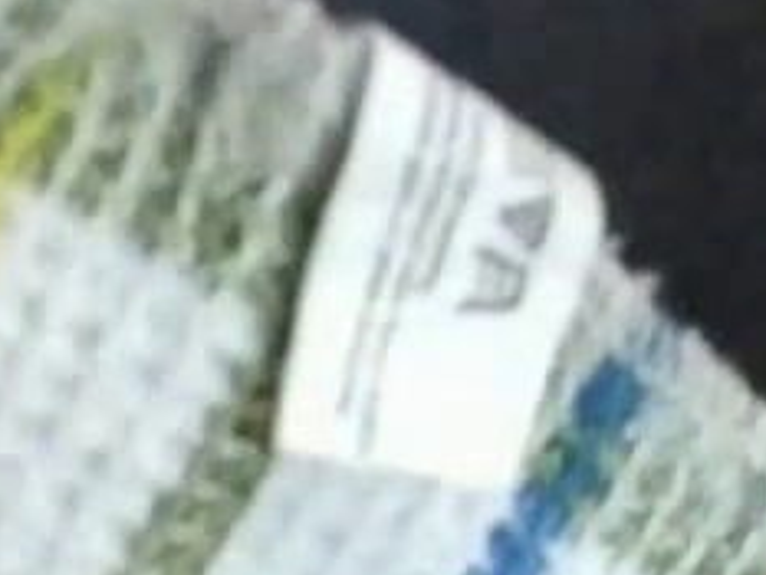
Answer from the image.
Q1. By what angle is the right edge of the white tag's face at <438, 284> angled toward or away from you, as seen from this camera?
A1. 27° away

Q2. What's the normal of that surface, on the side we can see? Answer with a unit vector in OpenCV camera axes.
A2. [0.44, 0.18, -0.88]

